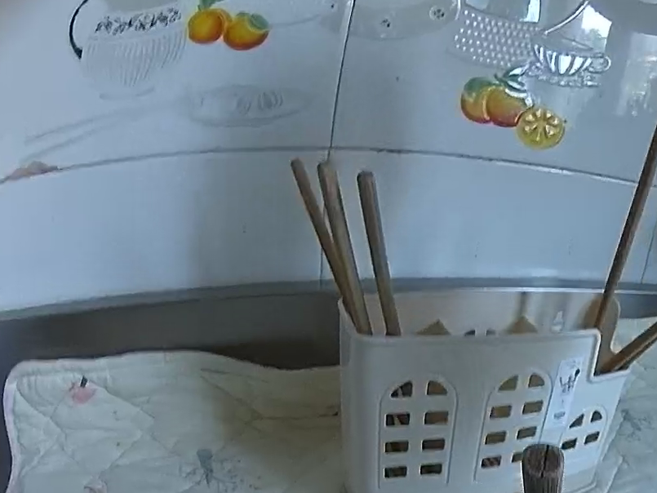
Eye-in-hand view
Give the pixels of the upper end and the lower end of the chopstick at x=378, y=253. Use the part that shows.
x=364, y=170 and x=394, y=336
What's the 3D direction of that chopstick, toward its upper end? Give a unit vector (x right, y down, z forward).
x=-0.22, y=-0.75, z=-0.63
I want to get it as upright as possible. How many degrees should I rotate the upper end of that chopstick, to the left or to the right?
Turn it to the right by 12 degrees.
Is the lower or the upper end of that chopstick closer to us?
The upper end.
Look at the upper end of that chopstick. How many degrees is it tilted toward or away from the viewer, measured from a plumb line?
Toward the viewer by 26 degrees.
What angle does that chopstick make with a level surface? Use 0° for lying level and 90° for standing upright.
62 degrees.
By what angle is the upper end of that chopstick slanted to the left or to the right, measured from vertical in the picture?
To the left by 10 degrees.
